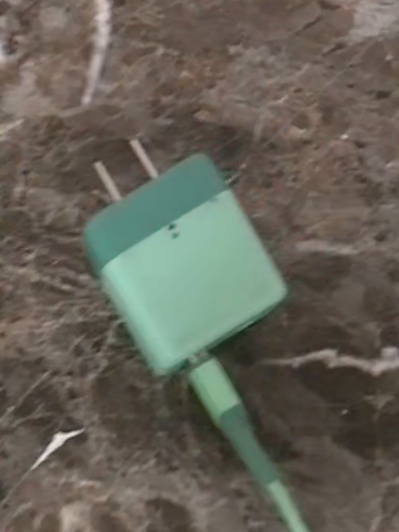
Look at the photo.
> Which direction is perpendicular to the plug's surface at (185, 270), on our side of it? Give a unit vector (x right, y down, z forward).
x=0.10, y=-0.20, z=-0.98
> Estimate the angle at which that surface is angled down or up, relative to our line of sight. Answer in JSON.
{"direction": "up", "degrees": 11}
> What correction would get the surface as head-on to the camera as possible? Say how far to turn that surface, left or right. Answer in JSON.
{"turn": "left", "degrees": 5}
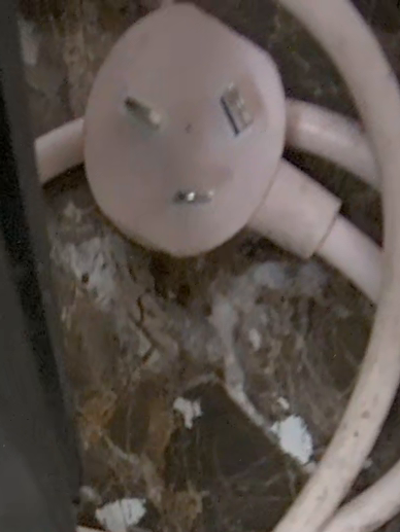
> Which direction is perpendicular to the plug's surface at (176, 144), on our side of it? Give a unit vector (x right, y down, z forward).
x=0.07, y=-0.07, z=-0.99
